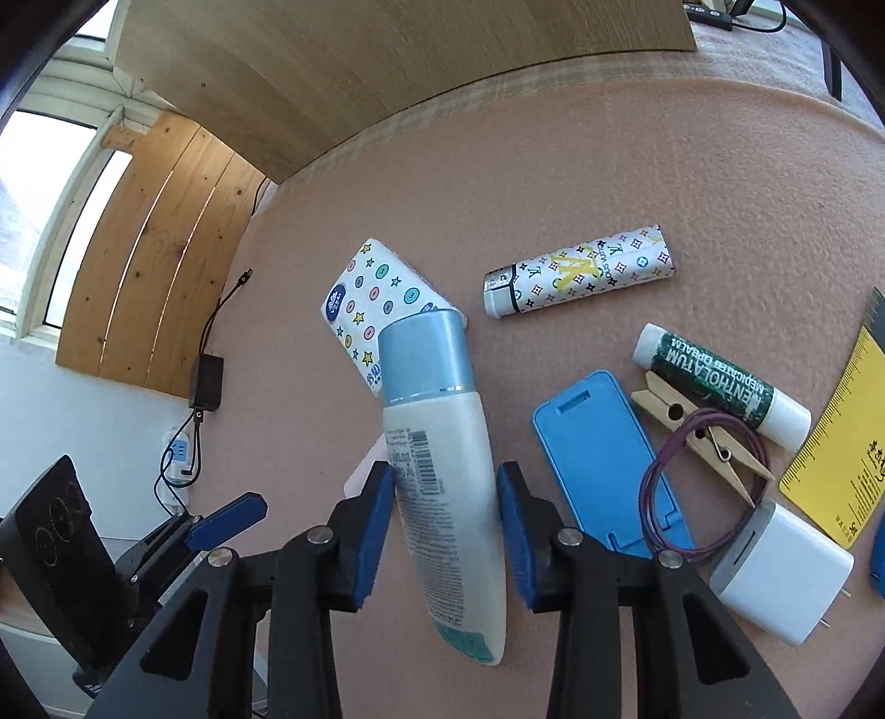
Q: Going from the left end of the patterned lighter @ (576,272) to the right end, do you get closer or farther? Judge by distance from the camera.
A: closer
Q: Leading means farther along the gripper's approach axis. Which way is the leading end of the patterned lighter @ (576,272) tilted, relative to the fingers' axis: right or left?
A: left
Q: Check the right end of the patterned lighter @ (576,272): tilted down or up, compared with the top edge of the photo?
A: up
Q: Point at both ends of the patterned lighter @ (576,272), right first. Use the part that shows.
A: (669,246) and (483,302)
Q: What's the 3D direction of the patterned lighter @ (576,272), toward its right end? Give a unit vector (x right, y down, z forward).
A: [0.80, -0.23, -0.55]
